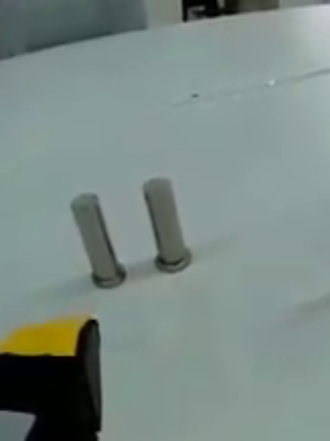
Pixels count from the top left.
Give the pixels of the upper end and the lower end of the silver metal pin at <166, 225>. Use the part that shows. <155, 178> and <177, 271>
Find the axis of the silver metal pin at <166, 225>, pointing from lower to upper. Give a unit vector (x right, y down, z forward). x=-0.18, y=-0.81, z=-0.55
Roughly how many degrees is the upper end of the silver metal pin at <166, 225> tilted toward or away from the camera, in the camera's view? 35 degrees toward the camera.
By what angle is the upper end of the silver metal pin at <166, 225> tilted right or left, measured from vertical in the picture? 13 degrees left.
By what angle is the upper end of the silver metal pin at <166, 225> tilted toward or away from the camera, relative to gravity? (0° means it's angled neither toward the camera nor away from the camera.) 2 degrees away from the camera.
